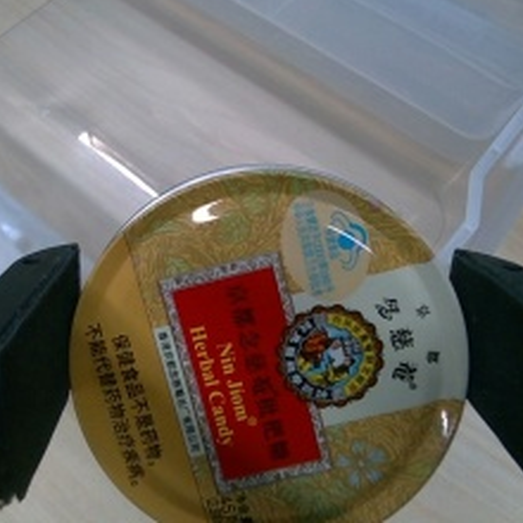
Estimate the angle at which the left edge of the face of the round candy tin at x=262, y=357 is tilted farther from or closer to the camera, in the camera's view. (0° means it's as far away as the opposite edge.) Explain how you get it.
Normal (right, down, forward): (0.08, 0.02, -1.00)
Result: closer by 5 deg
